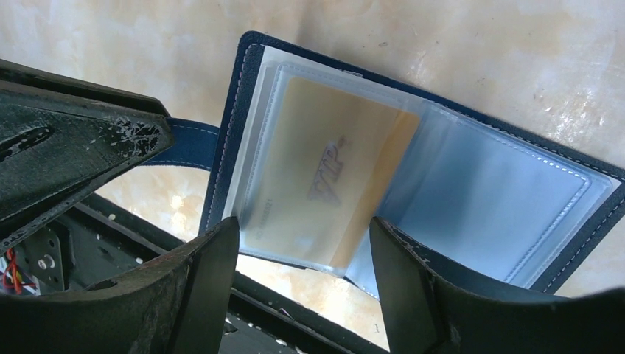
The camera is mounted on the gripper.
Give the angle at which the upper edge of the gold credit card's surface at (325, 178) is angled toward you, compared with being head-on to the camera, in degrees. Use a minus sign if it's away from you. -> 27
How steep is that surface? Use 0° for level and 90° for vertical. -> 26°
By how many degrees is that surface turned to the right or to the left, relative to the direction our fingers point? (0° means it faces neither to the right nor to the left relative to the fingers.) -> To the right by 2°
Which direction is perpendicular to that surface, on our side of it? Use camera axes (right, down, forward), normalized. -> (0.04, 0.45, -0.89)
